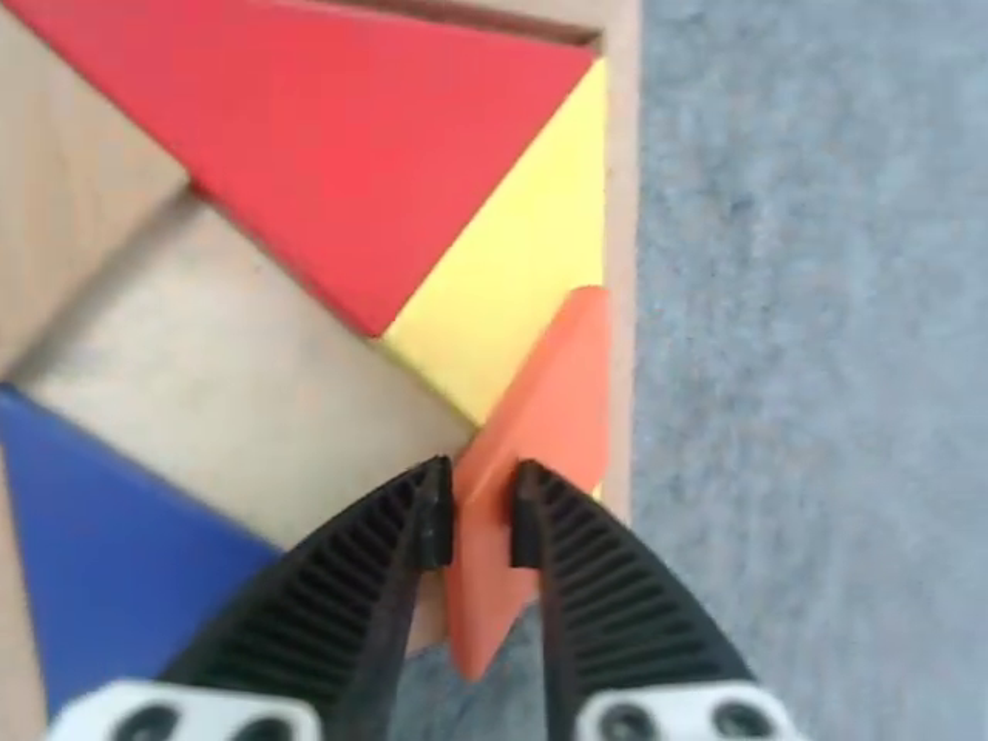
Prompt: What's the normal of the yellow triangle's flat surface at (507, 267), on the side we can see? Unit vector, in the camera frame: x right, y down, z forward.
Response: [0.61, 0.19, -0.77]

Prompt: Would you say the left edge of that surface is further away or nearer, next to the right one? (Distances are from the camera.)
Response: nearer

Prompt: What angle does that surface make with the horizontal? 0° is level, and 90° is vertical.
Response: 4°

